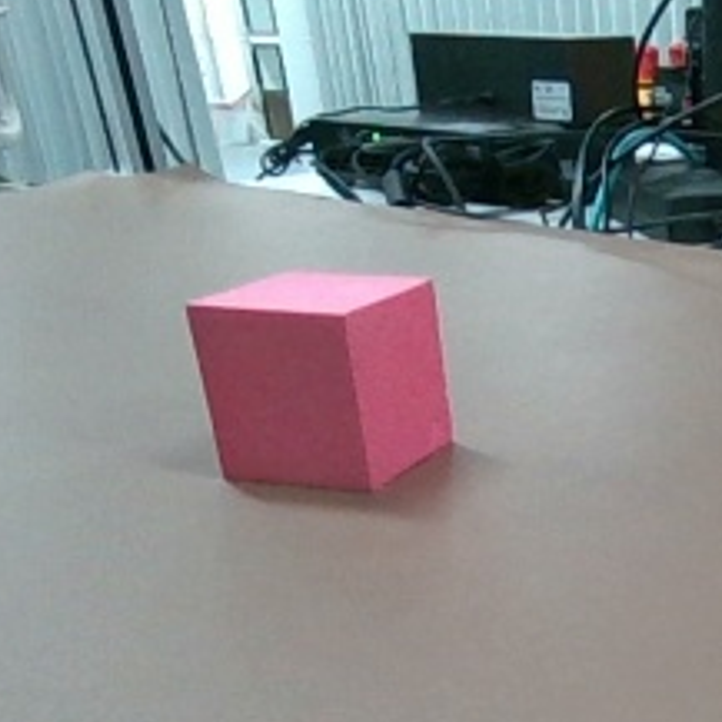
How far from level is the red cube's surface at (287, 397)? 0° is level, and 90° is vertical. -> 90°
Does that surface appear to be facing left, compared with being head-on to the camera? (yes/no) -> Yes
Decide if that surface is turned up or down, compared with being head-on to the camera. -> Down
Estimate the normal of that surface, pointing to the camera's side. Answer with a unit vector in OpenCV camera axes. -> (-0.51, 0.26, -0.82)
